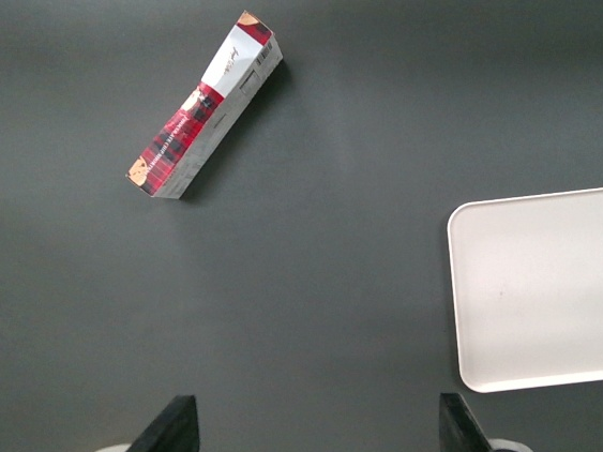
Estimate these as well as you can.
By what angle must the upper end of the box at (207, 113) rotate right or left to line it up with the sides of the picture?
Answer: turn it left by 36 degrees
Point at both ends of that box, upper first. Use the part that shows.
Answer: (268, 28) and (149, 194)
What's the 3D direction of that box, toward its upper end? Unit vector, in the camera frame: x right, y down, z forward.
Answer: [0.60, -0.79, -0.09]
